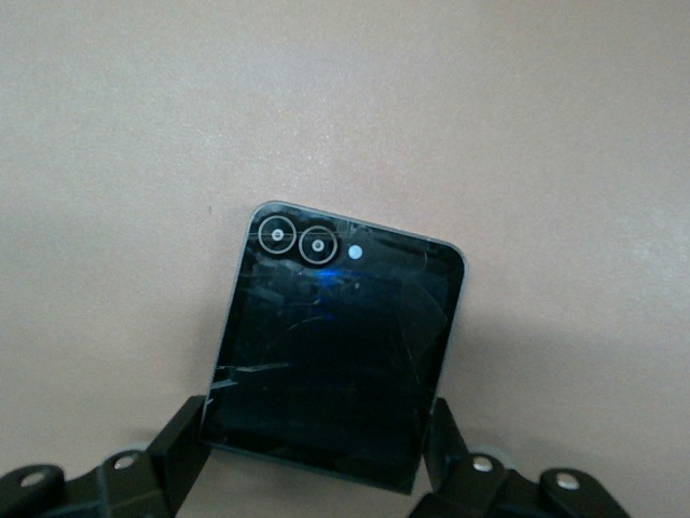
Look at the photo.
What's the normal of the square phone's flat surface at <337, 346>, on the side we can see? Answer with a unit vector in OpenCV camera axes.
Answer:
x=0.02, y=0.00, z=-1.00
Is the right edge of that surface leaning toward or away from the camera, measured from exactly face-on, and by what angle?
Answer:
0 deg.
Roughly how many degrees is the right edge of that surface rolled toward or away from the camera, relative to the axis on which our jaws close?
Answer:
1 deg away.
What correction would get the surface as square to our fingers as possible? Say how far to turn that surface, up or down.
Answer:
Turn it 6 deg down.
